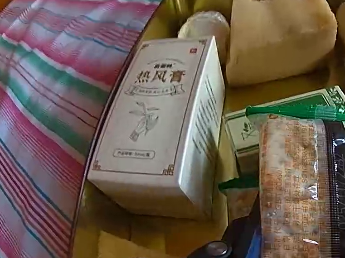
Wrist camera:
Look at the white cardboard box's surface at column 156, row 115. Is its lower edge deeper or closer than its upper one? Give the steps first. Normal (right, down, forward): x=-0.30, y=-0.56, z=-0.77
Result: closer
